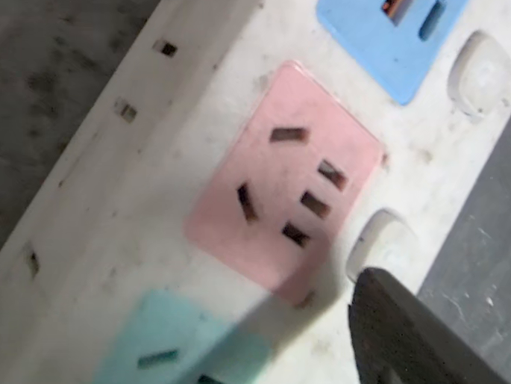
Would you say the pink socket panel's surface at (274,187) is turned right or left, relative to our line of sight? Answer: Right.
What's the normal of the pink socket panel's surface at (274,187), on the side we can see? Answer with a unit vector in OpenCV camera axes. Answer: [0.57, 0.39, -0.72]
